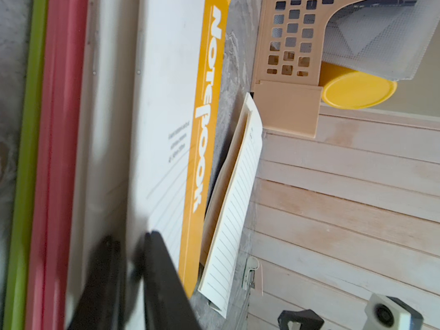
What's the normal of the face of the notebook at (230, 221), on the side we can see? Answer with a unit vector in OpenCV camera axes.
(0.94, 0.22, -0.26)
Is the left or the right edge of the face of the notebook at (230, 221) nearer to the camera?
left
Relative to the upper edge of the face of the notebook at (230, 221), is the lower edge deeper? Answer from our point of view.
yes
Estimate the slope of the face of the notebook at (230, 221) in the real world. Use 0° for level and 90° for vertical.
2°
